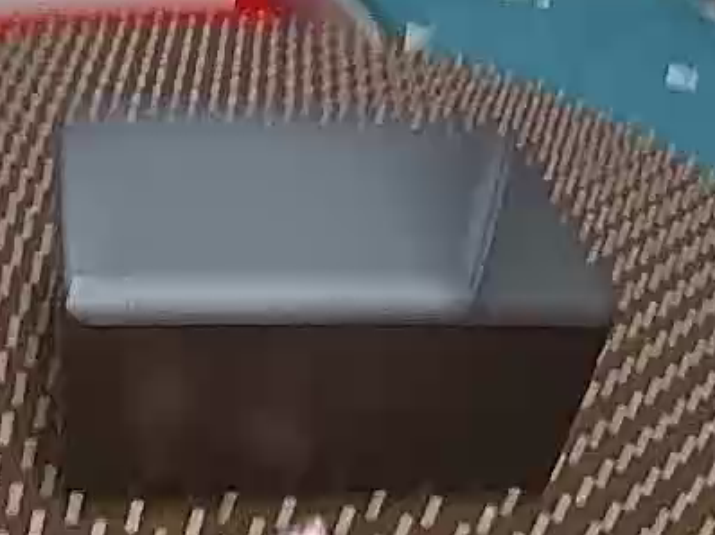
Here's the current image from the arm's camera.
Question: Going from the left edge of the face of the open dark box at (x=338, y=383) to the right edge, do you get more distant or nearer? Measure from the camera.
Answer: More distant

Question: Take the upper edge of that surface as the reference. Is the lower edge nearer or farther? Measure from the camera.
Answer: Farther

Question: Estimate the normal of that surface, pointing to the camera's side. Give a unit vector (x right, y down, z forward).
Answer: (0.22, 0.56, -0.80)

